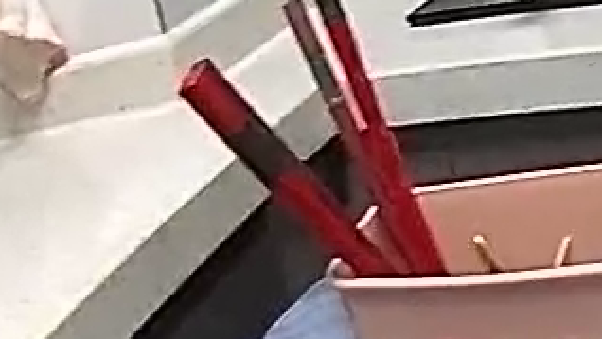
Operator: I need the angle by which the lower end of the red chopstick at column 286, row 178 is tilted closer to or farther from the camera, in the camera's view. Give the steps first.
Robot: Ends: lower column 386, row 287; upper column 189, row 68
Axis, upper to lower (right, down, forward): [0.60, 0.65, 0.46]
Result: 28 degrees farther
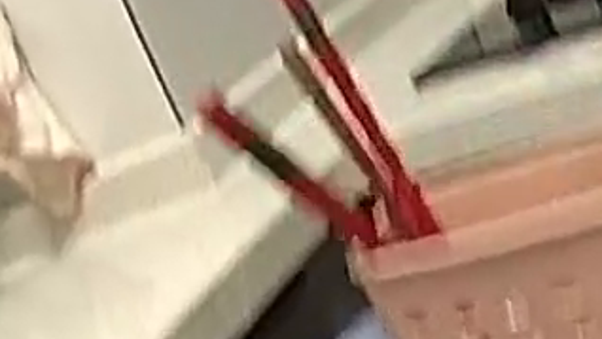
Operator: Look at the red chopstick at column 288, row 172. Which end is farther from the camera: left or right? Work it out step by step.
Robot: Ends: right column 376, row 244; left column 200, row 100
Axis, left to right (right, down, forward): [0.71, 0.57, 0.42]
Result: right
